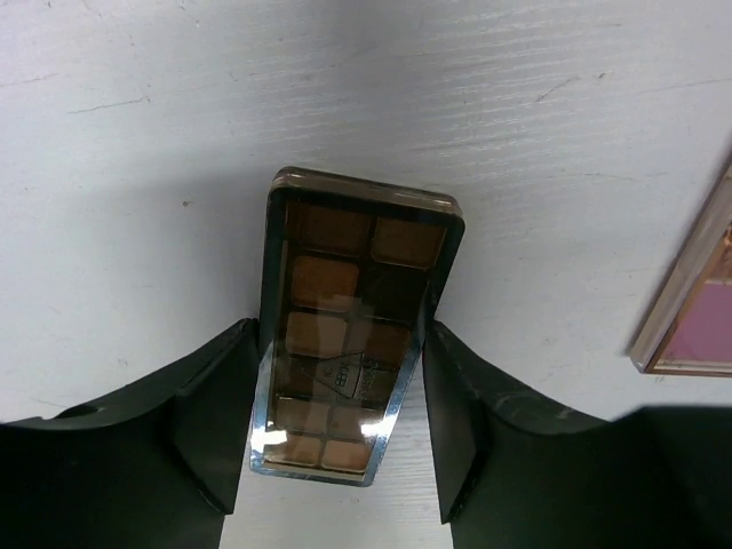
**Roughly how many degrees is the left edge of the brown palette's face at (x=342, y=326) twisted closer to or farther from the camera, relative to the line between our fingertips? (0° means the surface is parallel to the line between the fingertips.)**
farther by 1°

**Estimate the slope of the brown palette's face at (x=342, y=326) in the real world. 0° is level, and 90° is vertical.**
2°

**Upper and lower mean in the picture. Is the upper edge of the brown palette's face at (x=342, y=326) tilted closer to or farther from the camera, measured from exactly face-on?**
closer

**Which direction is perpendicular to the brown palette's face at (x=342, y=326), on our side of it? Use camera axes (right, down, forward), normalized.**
x=-0.02, y=0.54, z=-0.84

